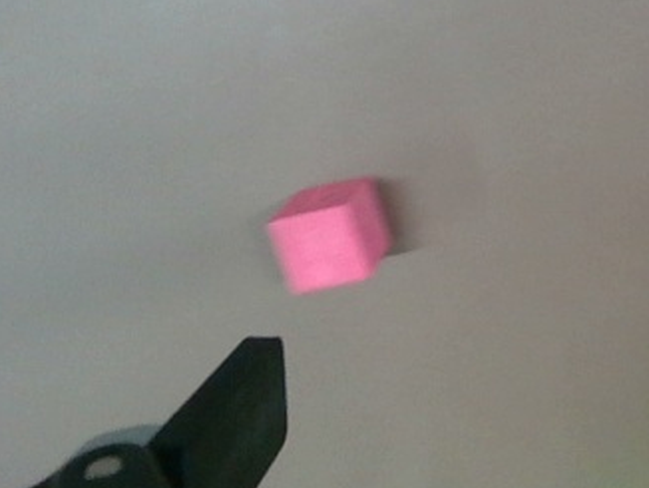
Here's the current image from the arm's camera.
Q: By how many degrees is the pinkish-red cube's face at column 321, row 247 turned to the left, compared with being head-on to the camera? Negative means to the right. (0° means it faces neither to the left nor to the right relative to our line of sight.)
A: 22
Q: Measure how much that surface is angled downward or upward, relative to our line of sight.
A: 28° down
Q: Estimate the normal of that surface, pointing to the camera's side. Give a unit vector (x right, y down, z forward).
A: (-0.34, 0.44, -0.83)
